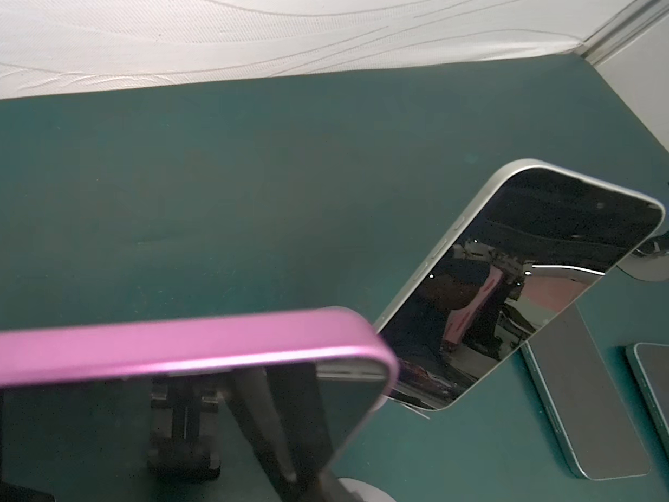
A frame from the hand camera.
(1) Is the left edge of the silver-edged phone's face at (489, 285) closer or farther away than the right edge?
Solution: Closer.
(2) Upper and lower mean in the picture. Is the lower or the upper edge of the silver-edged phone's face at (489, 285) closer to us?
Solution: The upper edge.
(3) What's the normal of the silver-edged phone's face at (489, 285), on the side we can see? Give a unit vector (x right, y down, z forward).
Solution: x=0.21, y=0.50, z=-0.84
